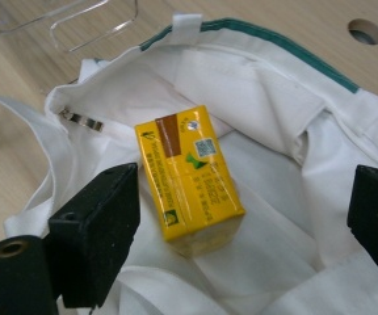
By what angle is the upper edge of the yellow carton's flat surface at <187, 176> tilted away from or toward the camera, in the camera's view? 19° away from the camera
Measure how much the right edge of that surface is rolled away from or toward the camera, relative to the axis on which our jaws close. 1° away from the camera
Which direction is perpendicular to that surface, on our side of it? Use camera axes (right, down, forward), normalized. x=-0.07, y=-0.38, z=-0.92
